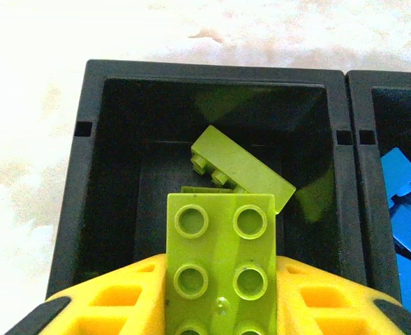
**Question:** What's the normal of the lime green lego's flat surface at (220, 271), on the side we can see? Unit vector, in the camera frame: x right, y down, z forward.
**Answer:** x=-0.03, y=-0.11, z=-0.99

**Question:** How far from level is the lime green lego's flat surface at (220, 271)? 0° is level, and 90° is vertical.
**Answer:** 10°.

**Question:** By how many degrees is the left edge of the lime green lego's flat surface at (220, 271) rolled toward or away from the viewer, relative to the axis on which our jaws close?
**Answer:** Toward the viewer by 1°.

